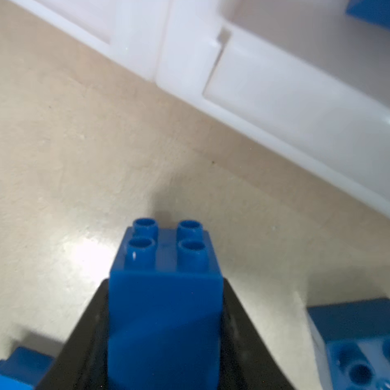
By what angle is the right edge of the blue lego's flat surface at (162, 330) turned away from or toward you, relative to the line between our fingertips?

Toward me by 2 degrees

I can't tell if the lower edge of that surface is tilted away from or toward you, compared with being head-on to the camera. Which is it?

Away from me

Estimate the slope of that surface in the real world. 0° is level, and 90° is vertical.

8 degrees

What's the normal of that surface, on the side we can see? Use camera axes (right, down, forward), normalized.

(0.08, 0.18, -0.98)

